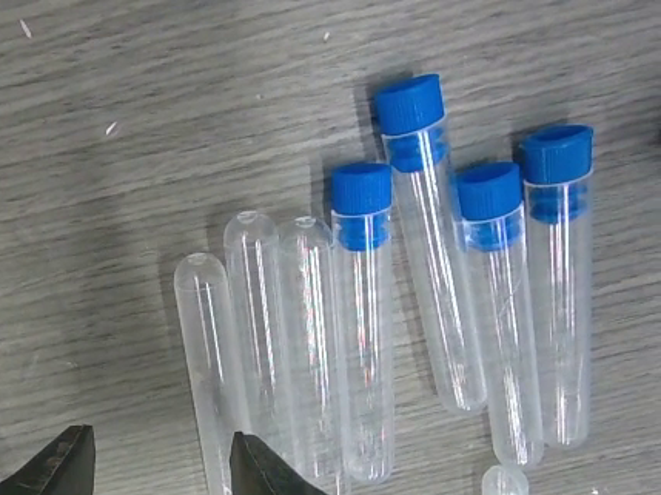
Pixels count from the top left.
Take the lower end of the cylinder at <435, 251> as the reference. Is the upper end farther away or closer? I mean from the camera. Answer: closer
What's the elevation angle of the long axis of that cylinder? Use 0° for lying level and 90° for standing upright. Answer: 5 degrees
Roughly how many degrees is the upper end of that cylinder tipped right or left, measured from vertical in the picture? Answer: 11 degrees left
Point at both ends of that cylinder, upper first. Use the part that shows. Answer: <402, 81> and <466, 414>
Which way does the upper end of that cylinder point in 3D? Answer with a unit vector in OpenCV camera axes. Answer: x=-0.27, y=-0.87, z=-0.42
